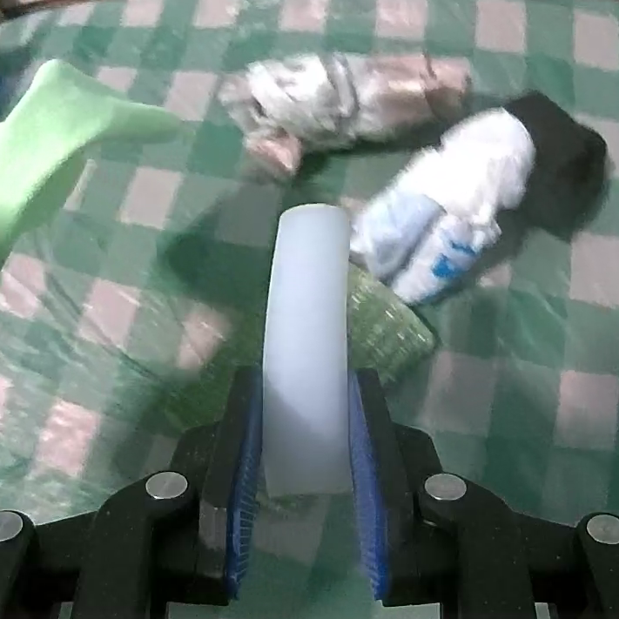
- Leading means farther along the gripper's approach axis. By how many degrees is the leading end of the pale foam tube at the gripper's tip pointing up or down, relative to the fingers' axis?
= 51° up
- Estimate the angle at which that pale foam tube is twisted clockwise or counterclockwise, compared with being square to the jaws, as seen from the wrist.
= 3° clockwise
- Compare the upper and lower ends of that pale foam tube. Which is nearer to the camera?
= the lower end
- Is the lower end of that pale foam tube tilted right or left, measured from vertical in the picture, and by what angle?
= 3° left
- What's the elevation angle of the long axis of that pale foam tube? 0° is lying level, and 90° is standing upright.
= 5°
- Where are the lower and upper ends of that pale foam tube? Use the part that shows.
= (301, 497) and (314, 204)
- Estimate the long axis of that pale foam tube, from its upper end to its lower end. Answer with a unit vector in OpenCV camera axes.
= [-0.04, 0.95, -0.30]
